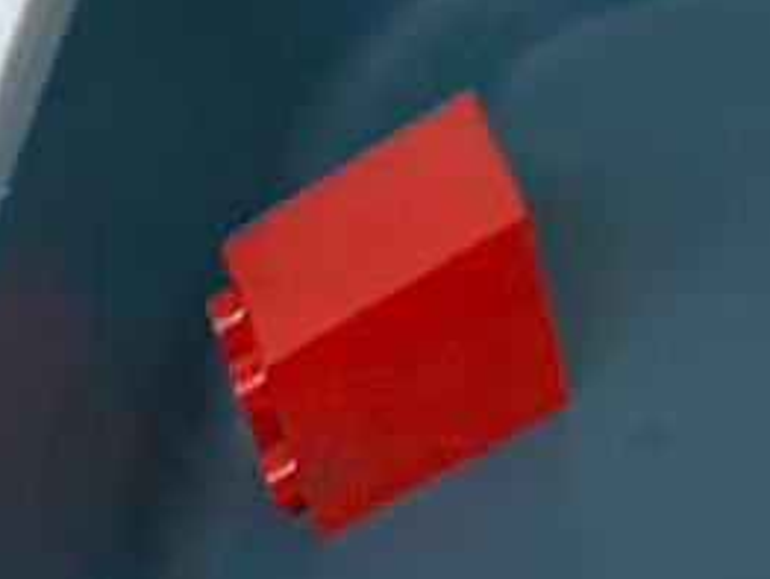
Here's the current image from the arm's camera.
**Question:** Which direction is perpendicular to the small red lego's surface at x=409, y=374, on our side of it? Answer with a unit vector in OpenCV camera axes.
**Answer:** (0.26, 0.48, -0.84)

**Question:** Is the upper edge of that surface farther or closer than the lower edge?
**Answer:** closer

